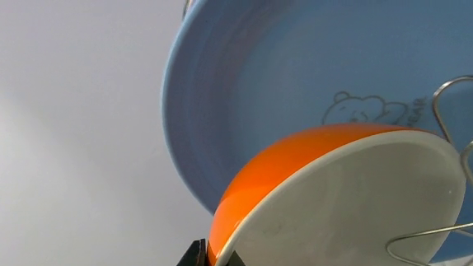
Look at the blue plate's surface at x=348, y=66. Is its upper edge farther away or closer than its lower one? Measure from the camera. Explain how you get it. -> Normal (right, down, forward): x=-0.21, y=0.72, z=-0.65
Result: Closer
